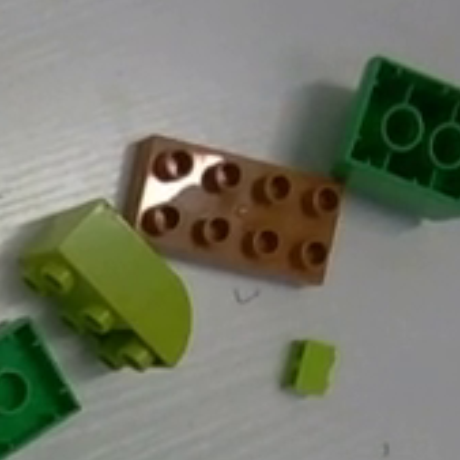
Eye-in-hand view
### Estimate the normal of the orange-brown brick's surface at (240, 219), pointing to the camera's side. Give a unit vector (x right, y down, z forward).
x=0.49, y=-0.12, z=-0.86

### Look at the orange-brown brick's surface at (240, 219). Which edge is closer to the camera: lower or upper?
lower

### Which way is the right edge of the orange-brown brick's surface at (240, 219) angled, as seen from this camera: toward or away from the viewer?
away

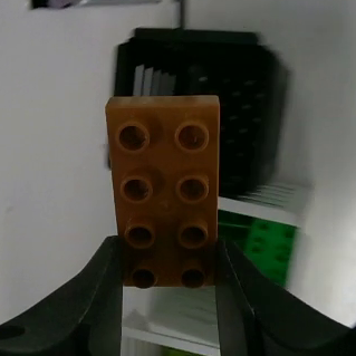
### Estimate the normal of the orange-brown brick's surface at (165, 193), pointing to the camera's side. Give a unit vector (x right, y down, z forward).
x=-0.02, y=0.44, z=-0.90

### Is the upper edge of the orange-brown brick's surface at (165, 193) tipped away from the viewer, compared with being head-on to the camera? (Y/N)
N

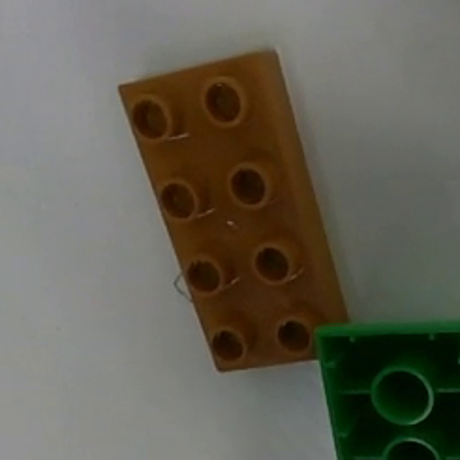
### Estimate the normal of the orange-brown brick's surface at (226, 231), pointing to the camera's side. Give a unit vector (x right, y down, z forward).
x=-0.42, y=0.23, z=-0.88

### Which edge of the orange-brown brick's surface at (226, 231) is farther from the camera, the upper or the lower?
lower

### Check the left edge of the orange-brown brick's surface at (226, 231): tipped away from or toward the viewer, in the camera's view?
away

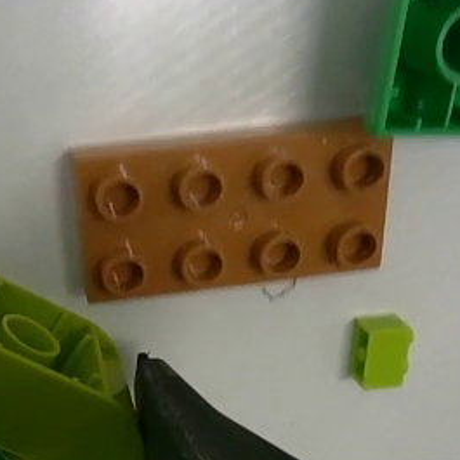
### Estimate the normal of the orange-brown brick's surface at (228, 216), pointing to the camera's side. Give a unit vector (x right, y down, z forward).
x=0.28, y=0.31, z=-0.91

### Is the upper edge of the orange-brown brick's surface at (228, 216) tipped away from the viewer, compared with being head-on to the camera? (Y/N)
N

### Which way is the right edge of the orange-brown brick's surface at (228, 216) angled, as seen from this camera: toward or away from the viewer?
away

